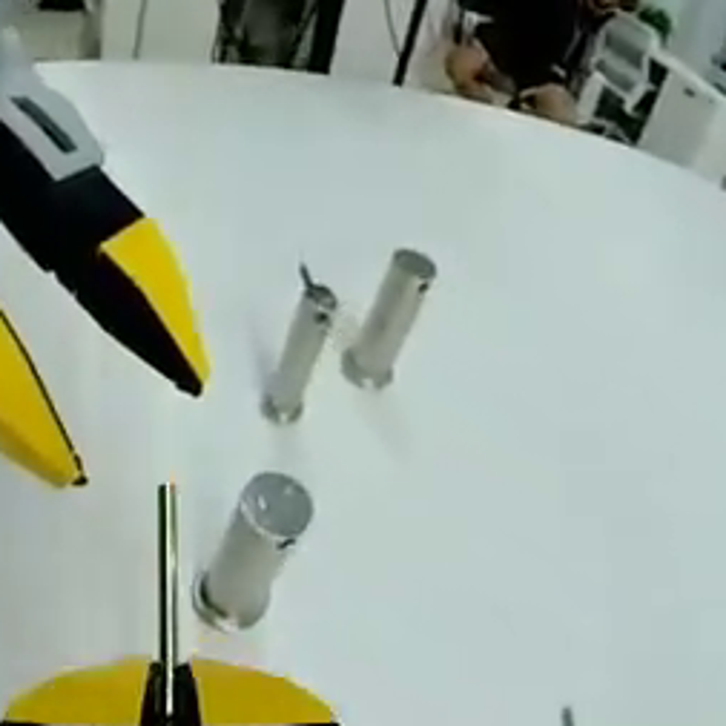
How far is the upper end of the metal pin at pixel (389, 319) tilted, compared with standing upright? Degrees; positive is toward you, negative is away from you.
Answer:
0
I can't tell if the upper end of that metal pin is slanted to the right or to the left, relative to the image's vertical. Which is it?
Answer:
To the right.
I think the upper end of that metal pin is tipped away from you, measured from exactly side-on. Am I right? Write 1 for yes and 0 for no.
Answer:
0
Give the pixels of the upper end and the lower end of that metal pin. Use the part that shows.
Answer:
(419, 253) and (358, 385)
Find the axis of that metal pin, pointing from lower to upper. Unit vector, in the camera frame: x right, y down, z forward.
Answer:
x=0.33, y=-0.68, z=-0.66
